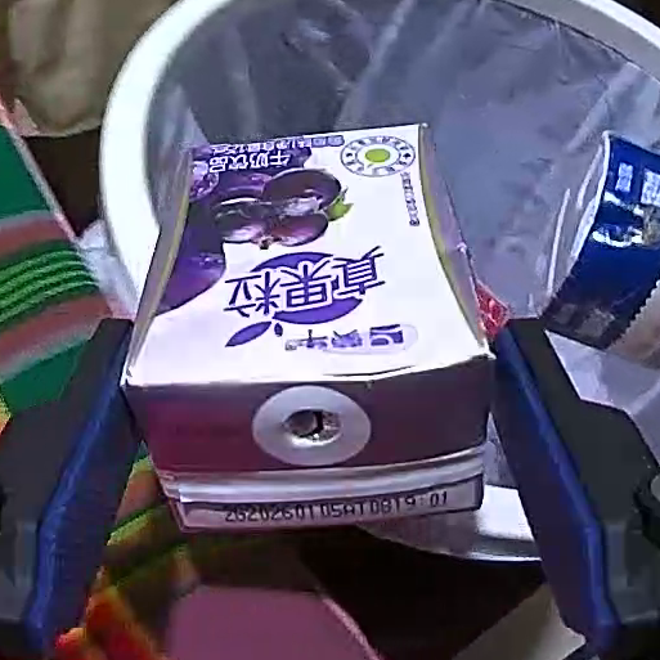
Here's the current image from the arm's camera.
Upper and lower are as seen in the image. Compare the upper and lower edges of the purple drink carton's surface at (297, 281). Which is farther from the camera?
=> Upper
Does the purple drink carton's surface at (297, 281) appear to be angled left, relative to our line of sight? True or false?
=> True
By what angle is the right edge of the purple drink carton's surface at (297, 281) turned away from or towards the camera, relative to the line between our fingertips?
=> Towards by 6 degrees
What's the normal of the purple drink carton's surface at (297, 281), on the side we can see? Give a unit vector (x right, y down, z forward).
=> x=-0.09, y=-0.73, z=-0.68
